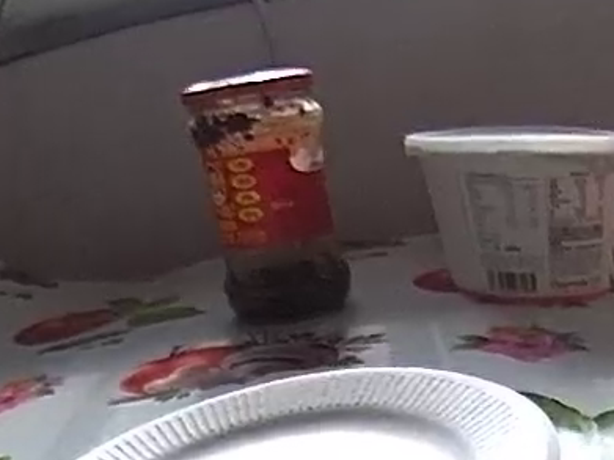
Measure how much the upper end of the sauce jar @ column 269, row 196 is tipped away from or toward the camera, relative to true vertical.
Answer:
0 deg
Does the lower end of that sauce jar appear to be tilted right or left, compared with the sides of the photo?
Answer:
right
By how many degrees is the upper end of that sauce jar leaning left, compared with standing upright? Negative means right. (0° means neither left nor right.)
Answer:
-1
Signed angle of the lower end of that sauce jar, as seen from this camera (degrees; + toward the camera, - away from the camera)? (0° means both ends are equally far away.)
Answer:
-7
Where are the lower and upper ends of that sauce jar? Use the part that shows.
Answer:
column 293, row 323 and column 244, row 72
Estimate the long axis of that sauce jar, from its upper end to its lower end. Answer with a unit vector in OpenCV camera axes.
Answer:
[0.15, 0.97, 0.17]
